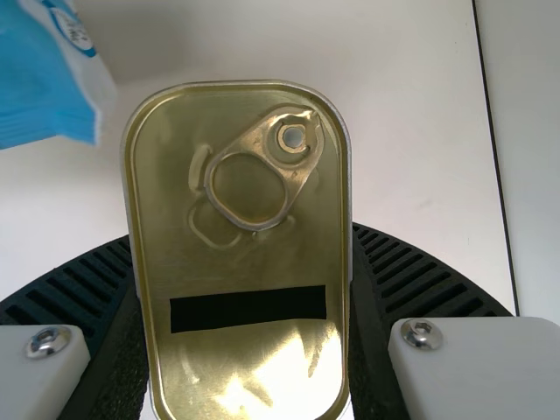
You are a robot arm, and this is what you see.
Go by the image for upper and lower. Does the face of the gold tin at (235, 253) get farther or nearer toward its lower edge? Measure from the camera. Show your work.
Normal (right, down, forward): x=0.10, y=0.14, z=-0.98
Result: farther
